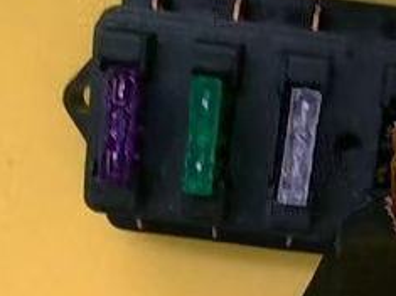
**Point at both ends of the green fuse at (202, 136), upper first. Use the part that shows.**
(207, 77) and (198, 196)

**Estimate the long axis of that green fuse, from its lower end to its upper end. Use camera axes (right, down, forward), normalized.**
x=0.07, y=-0.99, z=-0.12

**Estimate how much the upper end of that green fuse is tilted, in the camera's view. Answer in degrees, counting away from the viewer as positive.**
-6

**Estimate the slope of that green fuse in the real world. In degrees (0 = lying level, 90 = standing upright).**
1 degree

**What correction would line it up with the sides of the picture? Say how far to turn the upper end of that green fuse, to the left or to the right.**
turn it left by 4 degrees

